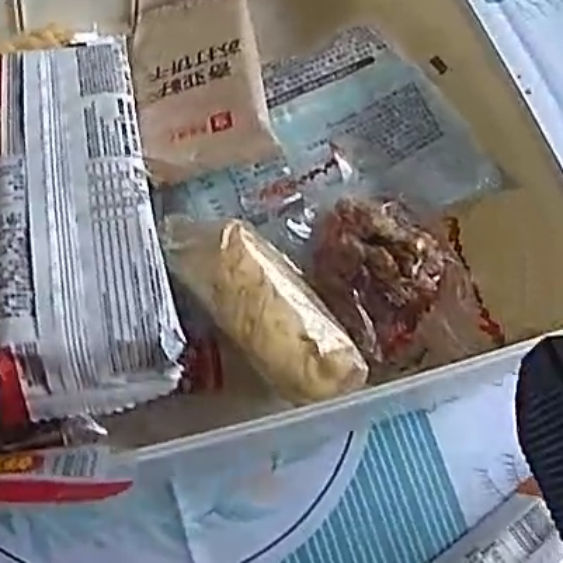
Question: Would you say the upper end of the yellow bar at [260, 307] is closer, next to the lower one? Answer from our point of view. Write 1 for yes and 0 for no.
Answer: 1

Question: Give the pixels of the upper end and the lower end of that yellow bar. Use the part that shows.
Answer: [173, 213] and [349, 401]

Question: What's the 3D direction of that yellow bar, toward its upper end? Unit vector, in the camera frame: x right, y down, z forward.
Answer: (-0.66, -0.72, -0.20)

